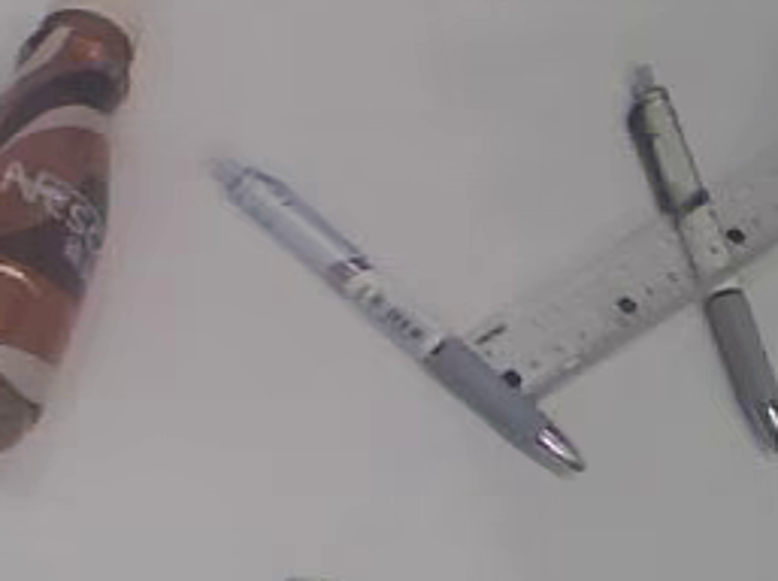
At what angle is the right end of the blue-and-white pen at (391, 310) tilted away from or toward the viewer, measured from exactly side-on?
toward the viewer by 2 degrees
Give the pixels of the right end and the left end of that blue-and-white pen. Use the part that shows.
(577, 472) and (221, 159)
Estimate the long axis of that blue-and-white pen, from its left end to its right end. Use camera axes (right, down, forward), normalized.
(0.73, 0.68, -0.05)
